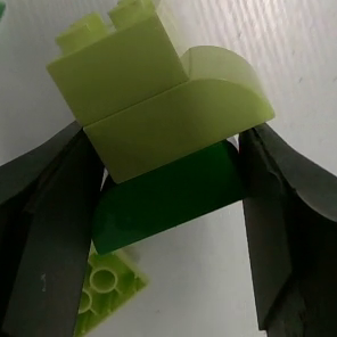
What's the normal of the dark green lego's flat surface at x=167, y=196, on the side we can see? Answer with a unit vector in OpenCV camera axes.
(-0.02, 0.46, -0.89)
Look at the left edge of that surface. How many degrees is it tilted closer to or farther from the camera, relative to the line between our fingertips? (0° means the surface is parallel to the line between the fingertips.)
Closer by 2°
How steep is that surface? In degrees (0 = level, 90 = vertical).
6°
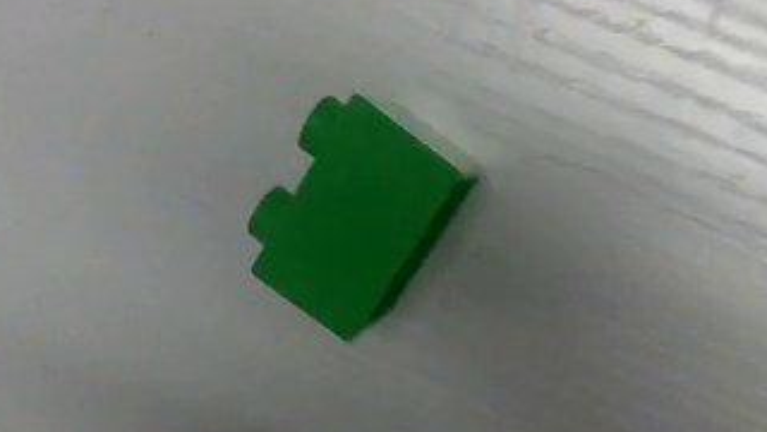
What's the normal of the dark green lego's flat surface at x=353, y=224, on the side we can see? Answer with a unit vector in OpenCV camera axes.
(-0.23, 0.03, -0.97)
